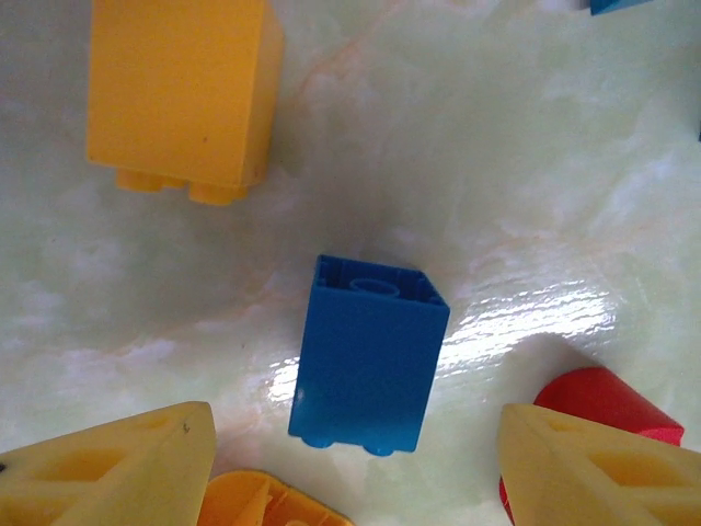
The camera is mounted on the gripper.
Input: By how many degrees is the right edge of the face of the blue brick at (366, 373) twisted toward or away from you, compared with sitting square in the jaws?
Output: Away by 4 degrees.
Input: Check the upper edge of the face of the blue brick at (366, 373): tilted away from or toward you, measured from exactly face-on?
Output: Toward.
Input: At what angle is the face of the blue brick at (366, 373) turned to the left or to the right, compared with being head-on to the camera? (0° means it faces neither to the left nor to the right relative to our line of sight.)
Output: Right by 6 degrees.
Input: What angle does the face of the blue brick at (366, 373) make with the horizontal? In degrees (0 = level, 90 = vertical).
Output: 1 degree.
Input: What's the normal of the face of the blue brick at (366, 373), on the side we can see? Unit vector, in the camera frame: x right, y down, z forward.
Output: (0.05, 0.24, -0.97)
